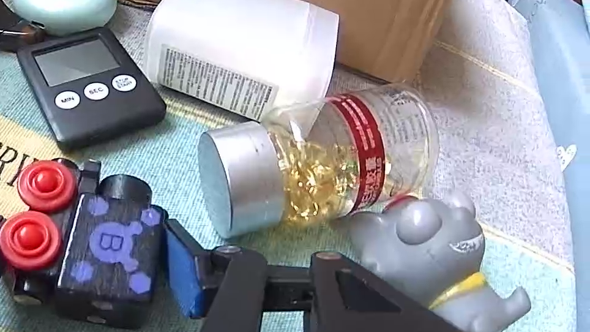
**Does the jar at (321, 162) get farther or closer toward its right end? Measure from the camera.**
farther

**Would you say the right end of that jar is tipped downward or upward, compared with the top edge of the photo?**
up

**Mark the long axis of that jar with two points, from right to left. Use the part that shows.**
(436, 127) and (202, 193)

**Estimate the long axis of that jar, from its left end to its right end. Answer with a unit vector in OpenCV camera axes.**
[0.90, -0.23, 0.36]

